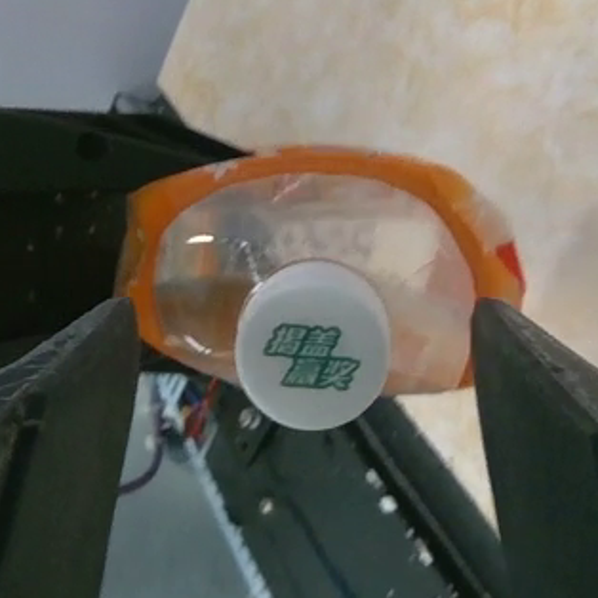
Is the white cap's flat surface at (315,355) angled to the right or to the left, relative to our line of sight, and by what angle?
1° left
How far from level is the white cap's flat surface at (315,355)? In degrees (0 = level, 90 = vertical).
54°
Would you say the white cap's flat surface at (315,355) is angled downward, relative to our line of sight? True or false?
true
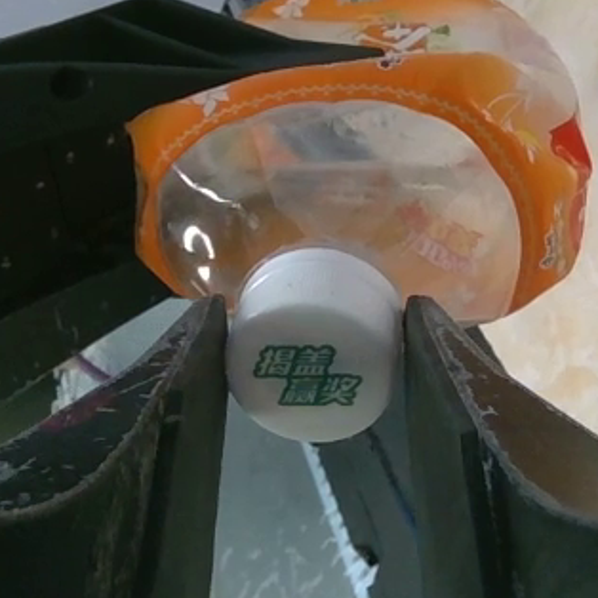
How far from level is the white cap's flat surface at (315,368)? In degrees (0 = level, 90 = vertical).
64°
